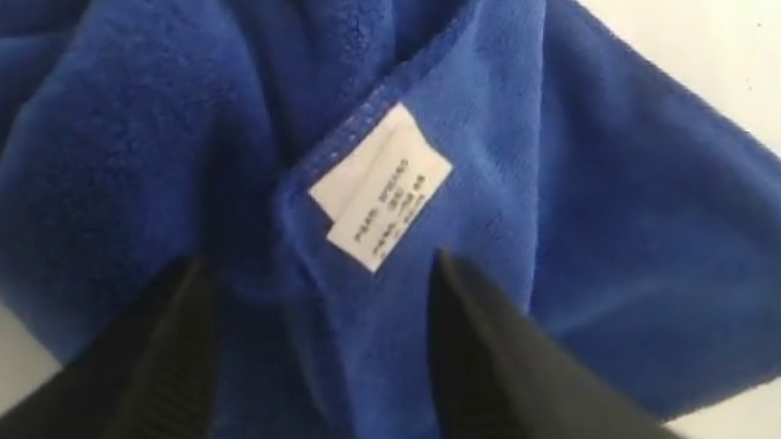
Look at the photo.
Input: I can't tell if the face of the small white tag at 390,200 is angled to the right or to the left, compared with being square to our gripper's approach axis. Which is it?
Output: Right
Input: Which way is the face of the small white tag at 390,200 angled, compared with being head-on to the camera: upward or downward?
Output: Down
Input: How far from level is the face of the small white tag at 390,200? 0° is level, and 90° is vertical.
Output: 13 degrees
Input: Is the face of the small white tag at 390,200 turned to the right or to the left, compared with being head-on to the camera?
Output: Right
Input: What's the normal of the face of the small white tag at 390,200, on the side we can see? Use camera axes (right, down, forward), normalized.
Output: x=0.65, y=0.13, z=-0.75
